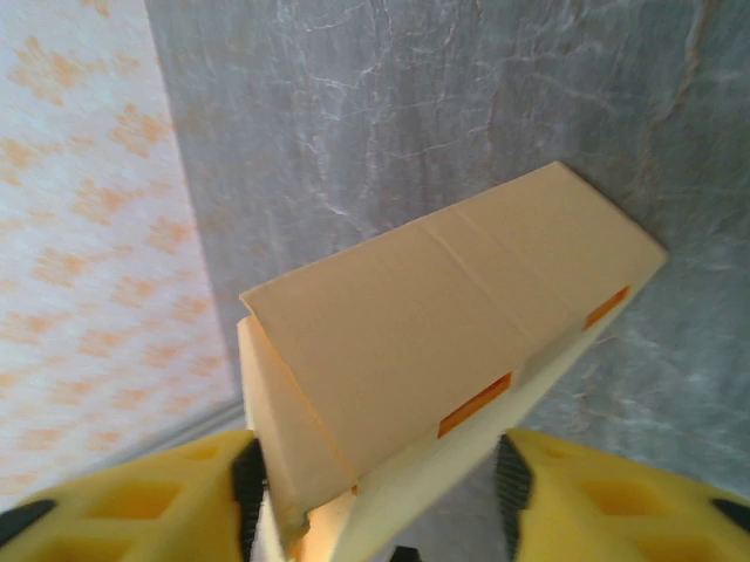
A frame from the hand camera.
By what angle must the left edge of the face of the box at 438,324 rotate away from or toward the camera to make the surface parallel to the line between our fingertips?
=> Turn it away from the camera by 7°
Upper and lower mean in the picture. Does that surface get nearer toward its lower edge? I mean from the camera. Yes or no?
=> Yes
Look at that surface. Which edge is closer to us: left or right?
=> The left edge
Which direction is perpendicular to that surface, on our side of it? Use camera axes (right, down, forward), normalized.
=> [0.12, -0.58, -0.81]
